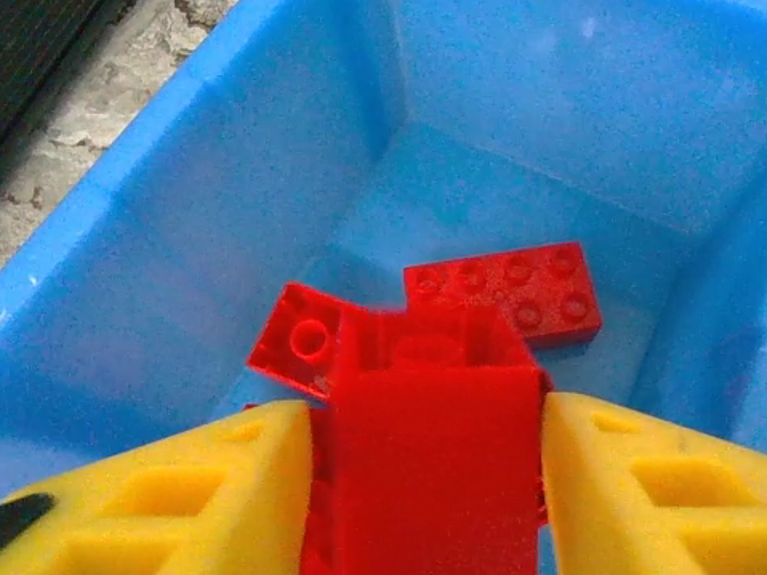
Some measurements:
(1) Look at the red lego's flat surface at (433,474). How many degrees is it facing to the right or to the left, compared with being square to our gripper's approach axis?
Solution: to the right by 2°
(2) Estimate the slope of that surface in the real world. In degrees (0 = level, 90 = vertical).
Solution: 34°
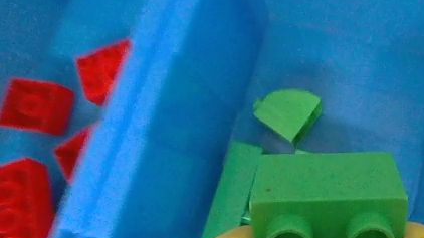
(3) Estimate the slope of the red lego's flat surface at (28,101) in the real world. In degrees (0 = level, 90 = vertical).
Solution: 3°
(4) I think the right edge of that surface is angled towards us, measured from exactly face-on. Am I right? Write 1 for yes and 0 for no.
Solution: 1
